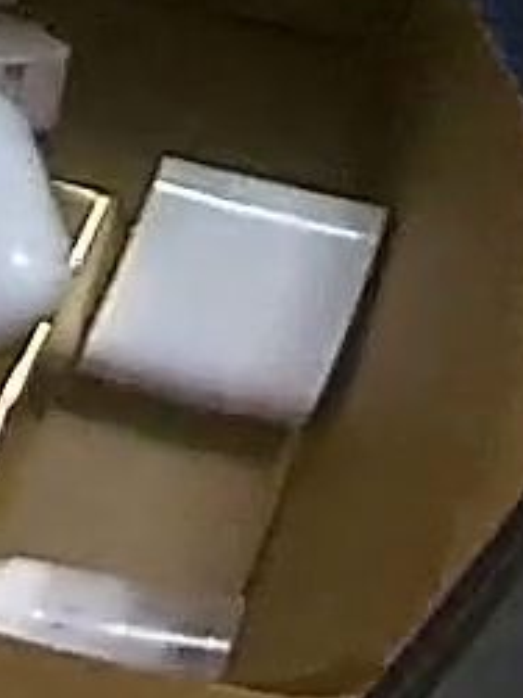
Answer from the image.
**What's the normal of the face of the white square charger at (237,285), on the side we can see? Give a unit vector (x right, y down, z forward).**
x=0.19, y=-0.22, z=-0.96

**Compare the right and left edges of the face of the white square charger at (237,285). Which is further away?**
the right edge

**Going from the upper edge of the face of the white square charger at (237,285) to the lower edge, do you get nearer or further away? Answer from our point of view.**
nearer

